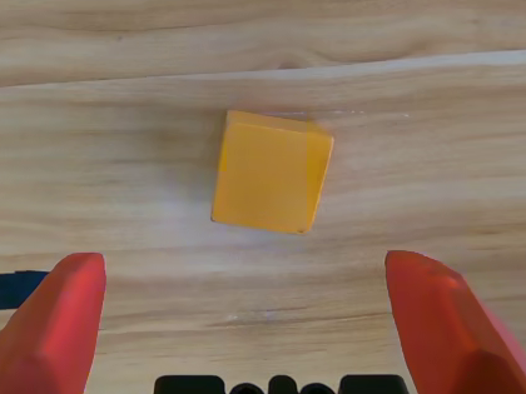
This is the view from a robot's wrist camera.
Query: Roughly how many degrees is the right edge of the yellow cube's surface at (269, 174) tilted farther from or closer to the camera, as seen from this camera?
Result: 4 deg farther
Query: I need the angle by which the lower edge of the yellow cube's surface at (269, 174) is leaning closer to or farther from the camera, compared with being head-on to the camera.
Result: 13 deg farther
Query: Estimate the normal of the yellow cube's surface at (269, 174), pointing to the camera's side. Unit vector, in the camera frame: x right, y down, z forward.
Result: x=0.06, y=0.26, z=-0.96
